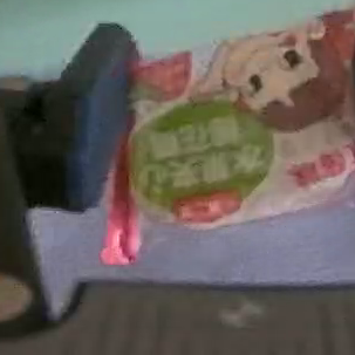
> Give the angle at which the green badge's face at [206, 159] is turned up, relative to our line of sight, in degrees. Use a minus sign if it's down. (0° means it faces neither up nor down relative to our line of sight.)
8
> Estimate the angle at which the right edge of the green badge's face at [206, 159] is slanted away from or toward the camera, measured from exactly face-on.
Toward the camera by 6°.
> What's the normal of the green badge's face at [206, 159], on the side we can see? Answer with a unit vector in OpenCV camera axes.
[-0.14, -0.13, -0.98]
